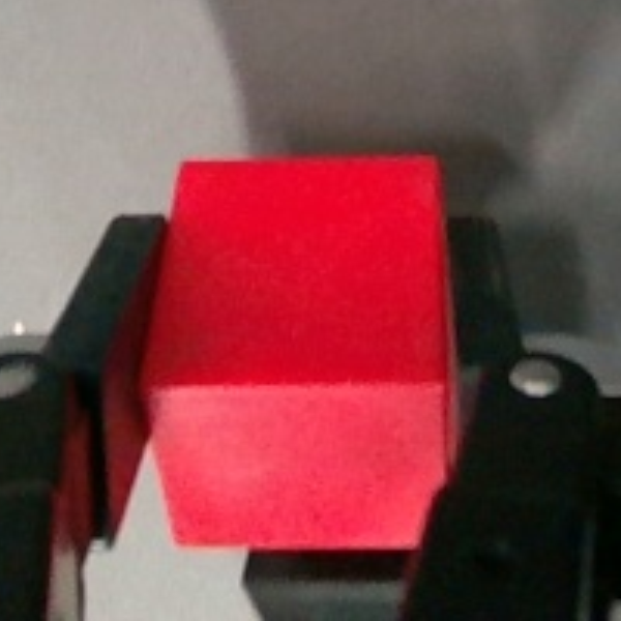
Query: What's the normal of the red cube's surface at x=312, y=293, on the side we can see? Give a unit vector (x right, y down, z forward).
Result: x=-0.05, y=-0.57, z=-0.82
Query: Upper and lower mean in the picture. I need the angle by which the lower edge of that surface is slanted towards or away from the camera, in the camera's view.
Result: Towards the camera by 36 degrees
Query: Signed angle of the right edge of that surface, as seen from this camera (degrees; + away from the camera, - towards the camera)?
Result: -4
